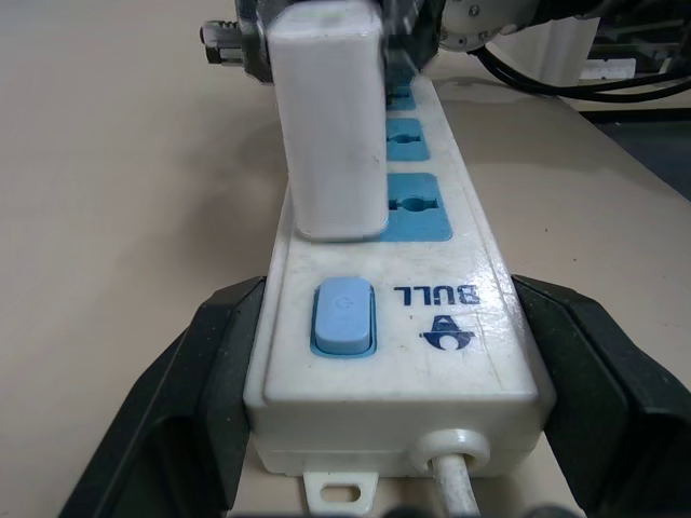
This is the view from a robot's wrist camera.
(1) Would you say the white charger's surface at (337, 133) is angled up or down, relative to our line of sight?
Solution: Down
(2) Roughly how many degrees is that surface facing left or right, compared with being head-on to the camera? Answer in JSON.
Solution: {"direction": "left", "degrees": 1}
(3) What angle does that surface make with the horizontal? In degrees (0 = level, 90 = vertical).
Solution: 88 degrees
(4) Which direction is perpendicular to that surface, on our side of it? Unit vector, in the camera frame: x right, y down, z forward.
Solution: x=0.00, y=0.65, z=-0.76
